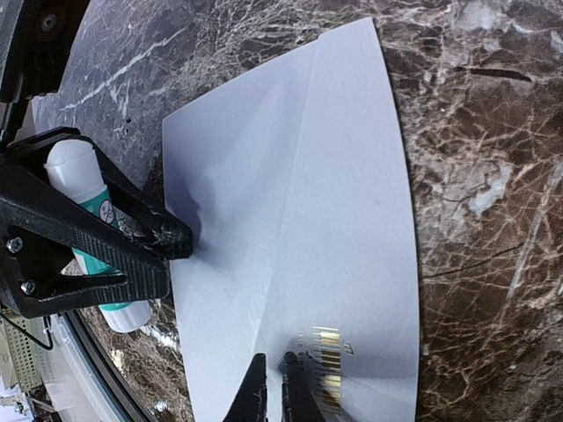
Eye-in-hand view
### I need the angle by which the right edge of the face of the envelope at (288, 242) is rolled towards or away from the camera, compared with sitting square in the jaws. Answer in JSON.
{"direction": "towards", "degrees": 36}

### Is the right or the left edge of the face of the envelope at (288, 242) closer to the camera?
Right

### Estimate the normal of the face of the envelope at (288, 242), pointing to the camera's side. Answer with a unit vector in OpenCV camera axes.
[-0.57, -0.01, -0.82]

